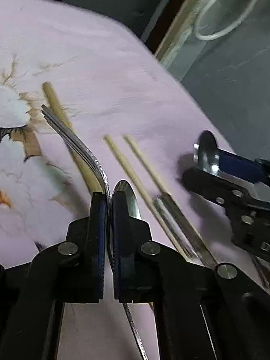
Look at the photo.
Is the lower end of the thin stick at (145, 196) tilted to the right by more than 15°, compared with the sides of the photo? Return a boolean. True
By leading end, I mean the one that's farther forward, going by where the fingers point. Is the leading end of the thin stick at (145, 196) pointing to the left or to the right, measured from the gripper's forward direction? To the left.
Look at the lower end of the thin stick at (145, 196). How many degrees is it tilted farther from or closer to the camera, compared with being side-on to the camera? Closer to the camera by 11°.
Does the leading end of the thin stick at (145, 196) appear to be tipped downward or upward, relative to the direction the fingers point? Upward.
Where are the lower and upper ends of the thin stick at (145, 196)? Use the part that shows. (184, 257) and (105, 134)
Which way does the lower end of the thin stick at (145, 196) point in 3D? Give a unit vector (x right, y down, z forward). [0.52, 0.81, -0.25]
